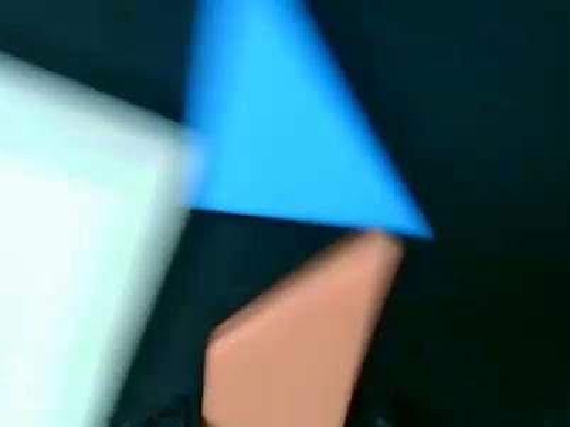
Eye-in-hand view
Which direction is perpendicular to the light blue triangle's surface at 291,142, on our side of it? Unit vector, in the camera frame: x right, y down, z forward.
[0.03, 0.36, -0.93]
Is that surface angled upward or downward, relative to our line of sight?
downward
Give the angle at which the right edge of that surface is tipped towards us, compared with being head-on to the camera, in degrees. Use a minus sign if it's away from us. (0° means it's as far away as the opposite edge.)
-2
